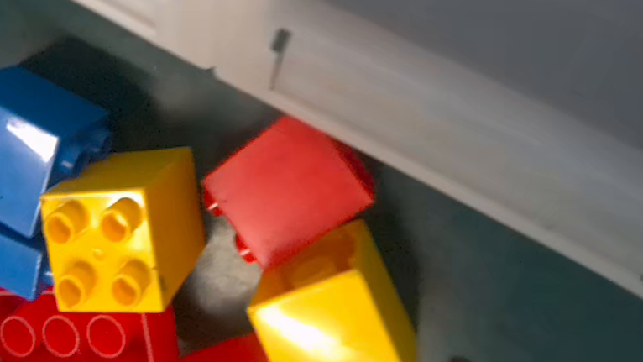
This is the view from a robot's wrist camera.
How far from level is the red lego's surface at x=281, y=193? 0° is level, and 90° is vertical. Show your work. Normal (right, down, forward): (-0.14, 0.33, -0.93)
Up: (-0.10, 0.31, -0.94)
Result: 2°
